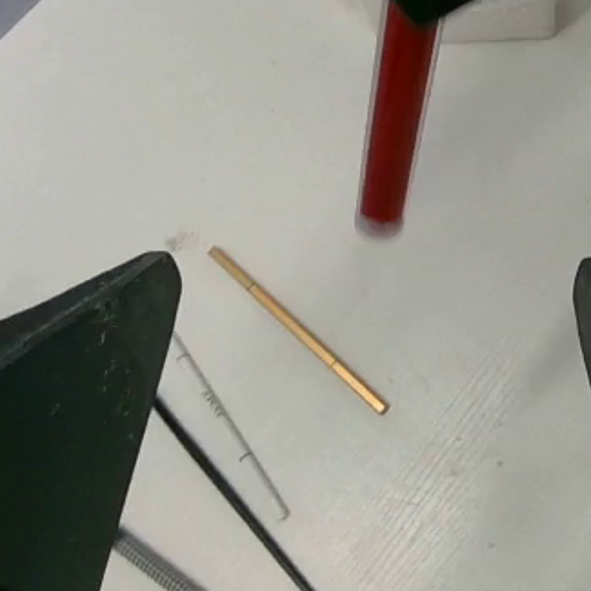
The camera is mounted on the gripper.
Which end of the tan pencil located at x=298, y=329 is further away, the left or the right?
The left end.
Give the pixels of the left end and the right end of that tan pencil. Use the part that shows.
x=211, y=248 and x=385, y=410
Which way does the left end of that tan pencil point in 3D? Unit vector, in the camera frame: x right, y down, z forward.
[-0.68, -0.61, 0.41]
